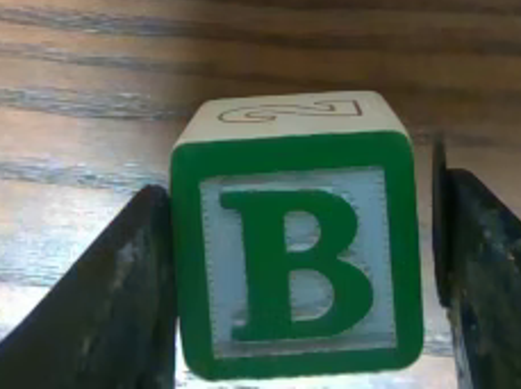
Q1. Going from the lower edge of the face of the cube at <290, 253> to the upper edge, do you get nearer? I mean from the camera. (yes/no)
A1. Yes

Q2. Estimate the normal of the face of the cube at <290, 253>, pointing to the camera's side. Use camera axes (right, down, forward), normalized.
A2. (-0.03, 0.23, -0.97)

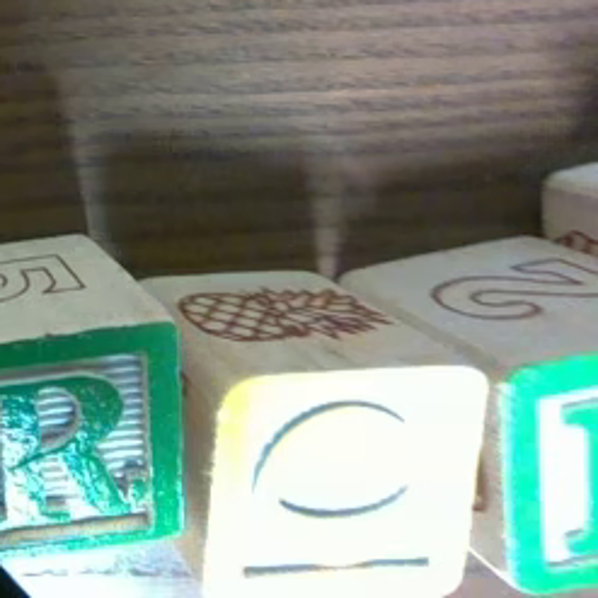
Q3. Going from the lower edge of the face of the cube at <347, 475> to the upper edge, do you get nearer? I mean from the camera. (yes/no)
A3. Yes

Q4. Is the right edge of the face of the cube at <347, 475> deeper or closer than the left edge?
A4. Deeper

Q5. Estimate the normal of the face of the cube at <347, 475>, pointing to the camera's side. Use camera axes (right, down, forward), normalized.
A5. (0.50, 0.34, -0.79)

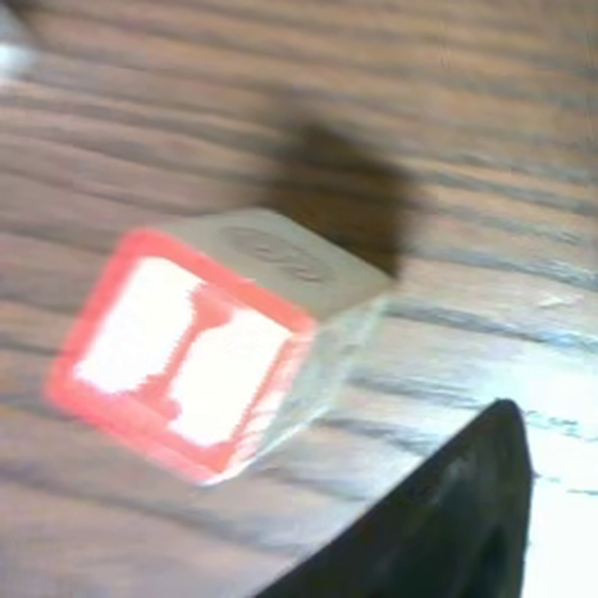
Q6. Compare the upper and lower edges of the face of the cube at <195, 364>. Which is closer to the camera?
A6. The upper edge

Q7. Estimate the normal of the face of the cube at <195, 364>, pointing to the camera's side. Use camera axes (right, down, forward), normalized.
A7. (-0.47, 0.20, -0.86)

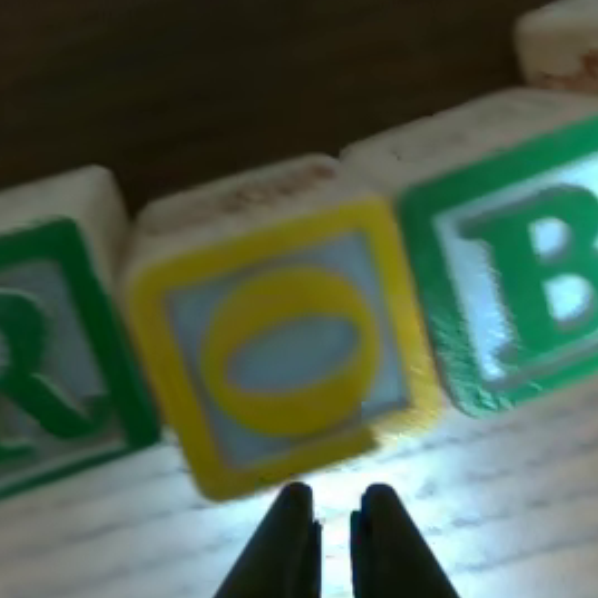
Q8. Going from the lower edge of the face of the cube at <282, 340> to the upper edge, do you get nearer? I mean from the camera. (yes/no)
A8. Yes

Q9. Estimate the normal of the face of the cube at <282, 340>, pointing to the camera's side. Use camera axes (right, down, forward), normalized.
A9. (0.12, 0.29, -0.95)

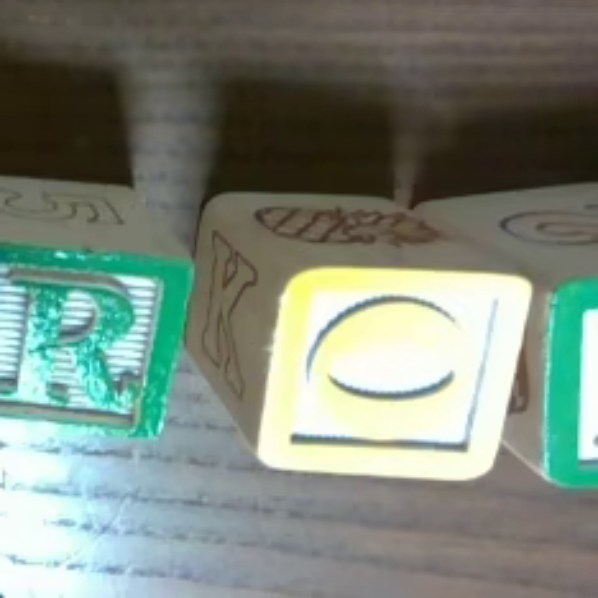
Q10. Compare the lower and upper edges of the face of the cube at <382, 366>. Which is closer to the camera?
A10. The upper edge

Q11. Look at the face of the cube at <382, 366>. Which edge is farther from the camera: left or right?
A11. The right edge

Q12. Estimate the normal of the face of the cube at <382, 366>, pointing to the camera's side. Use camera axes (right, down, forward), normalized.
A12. (0.38, 0.39, -0.84)

